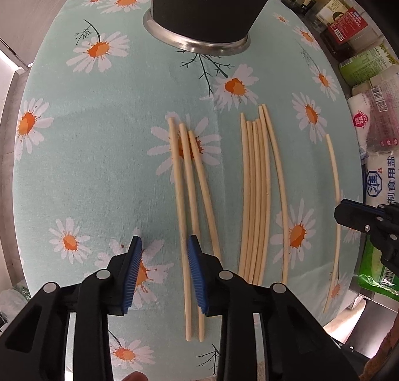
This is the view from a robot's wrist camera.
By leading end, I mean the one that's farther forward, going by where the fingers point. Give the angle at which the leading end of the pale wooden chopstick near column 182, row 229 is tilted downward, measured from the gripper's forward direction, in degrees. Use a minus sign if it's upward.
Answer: -75
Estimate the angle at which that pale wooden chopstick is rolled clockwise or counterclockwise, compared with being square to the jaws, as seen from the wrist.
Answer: 6° counterclockwise
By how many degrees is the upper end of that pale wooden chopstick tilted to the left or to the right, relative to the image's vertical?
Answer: 5° to the left
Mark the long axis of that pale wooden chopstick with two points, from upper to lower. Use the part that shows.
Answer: column 171, row 116 and column 189, row 340
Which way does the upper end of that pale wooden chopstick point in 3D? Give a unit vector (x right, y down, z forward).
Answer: x=-0.09, y=-1.00, z=0.00
